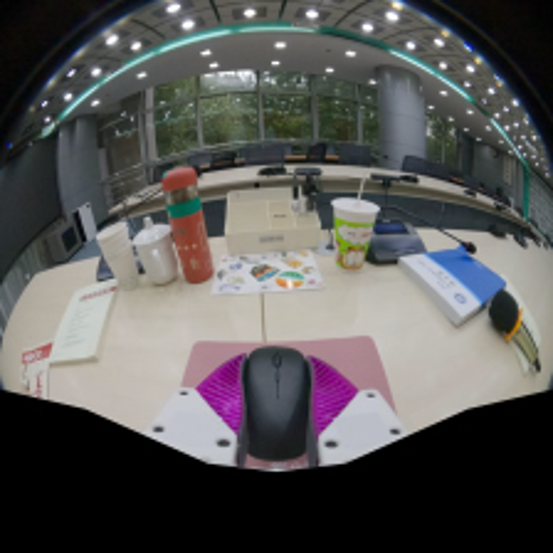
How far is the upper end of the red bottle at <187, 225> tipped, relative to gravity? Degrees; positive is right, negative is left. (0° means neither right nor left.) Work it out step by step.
Ends: upper <178, 168>; lower <201, 281>
Axis, lower to upper (right, down, forward): x=-0.05, y=-0.85, z=-0.53
Up: x=-0.05, y=-0.82, z=-0.58
Result: 1

